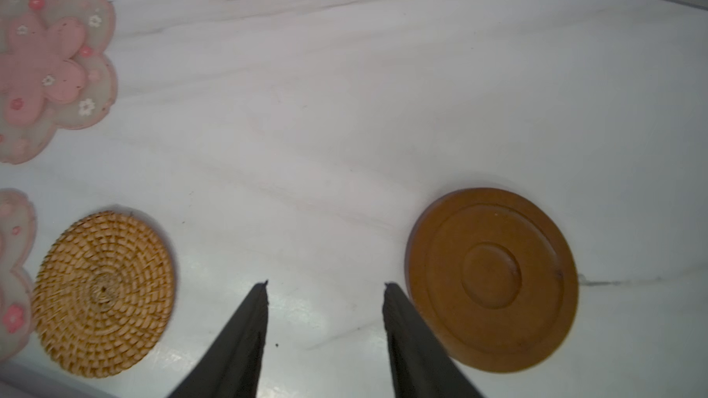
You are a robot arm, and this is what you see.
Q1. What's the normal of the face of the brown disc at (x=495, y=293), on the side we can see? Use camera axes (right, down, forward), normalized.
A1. x=0.00, y=-0.03, z=-1.00

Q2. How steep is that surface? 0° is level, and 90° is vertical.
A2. 3 deg.

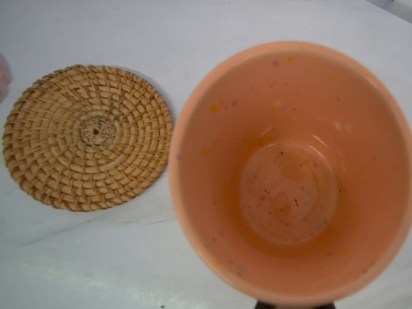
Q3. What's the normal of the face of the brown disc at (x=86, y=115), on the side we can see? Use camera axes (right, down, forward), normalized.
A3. x=-0.18, y=-0.29, z=-0.94

